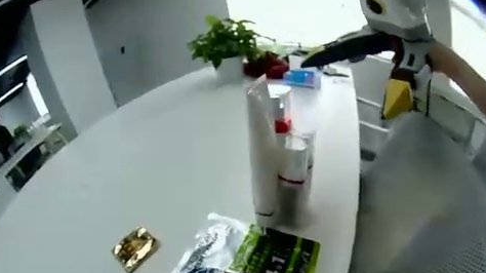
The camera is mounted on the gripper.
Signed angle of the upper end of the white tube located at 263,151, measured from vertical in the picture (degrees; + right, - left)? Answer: -3
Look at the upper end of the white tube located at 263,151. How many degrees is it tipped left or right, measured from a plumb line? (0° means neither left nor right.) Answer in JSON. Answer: {"direction": "right", "degrees": 1}
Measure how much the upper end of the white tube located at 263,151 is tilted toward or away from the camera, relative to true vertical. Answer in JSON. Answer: {"direction": "away", "degrees": 1}
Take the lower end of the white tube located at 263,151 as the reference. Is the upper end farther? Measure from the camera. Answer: no
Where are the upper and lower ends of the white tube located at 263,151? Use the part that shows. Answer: 257,76 and 265,227
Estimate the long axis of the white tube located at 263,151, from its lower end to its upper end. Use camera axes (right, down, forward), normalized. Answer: (-0.10, -0.89, -0.44)
